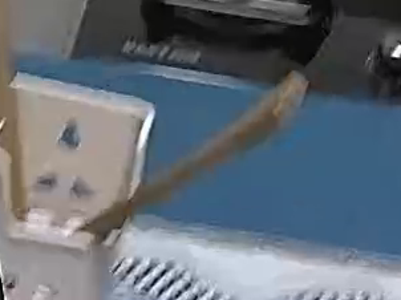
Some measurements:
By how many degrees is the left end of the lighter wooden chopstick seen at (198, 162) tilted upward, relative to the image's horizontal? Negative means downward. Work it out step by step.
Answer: Ends: left (84, 235); right (310, 86)
Result: -33
